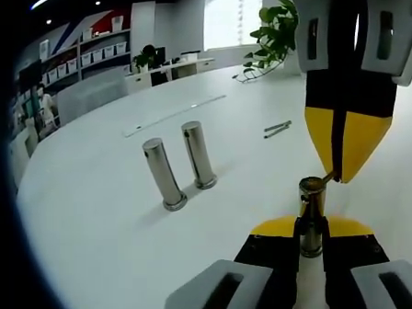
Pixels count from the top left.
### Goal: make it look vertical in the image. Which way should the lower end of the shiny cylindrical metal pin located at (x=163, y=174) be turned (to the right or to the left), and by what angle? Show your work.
Ends: lower (x=178, y=209); upper (x=150, y=139)
Result: Turn it 21° left.

